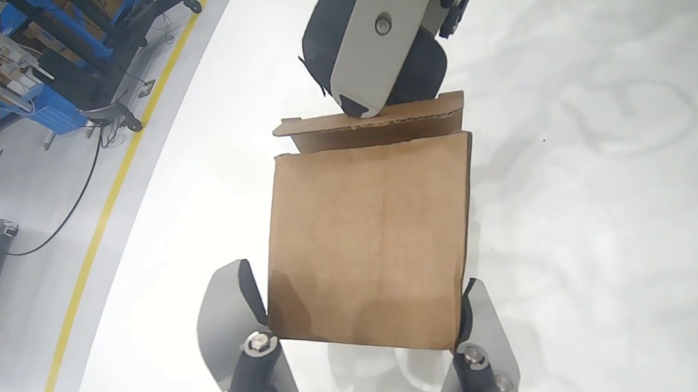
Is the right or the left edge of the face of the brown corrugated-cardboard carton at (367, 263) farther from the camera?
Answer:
Left
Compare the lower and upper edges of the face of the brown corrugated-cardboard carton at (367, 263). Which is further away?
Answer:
Upper
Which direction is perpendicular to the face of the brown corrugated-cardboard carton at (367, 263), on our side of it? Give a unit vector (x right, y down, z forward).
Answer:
x=-0.31, y=-0.50, z=-0.81
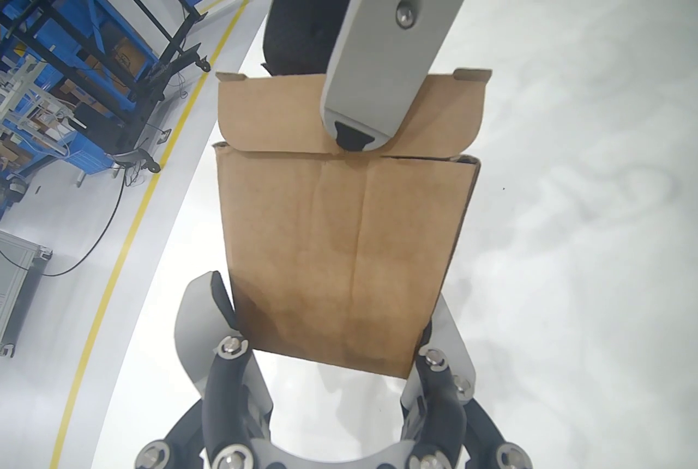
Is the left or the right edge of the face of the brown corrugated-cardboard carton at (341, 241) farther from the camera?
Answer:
Left
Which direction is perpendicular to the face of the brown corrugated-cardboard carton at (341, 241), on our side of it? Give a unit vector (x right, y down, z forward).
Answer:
x=-0.14, y=0.21, z=-0.97
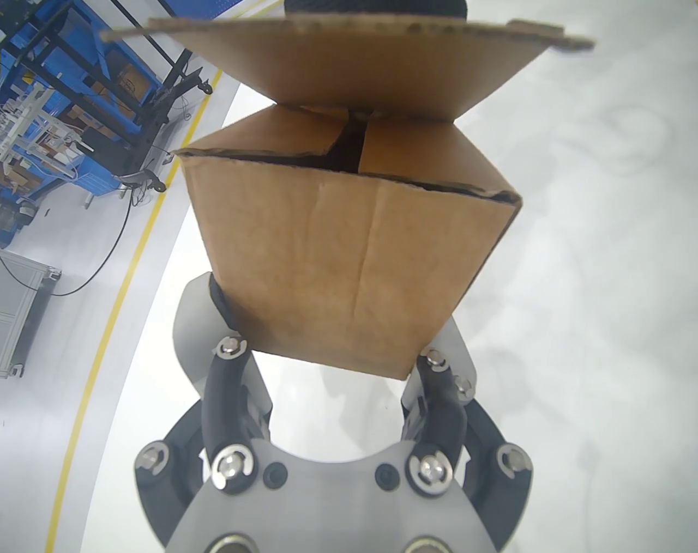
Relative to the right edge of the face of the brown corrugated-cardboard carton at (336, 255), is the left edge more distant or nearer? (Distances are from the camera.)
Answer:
More distant
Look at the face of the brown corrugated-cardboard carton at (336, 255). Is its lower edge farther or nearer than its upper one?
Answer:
Farther
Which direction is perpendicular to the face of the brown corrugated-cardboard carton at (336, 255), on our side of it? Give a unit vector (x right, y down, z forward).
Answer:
x=-0.15, y=0.64, z=-0.75
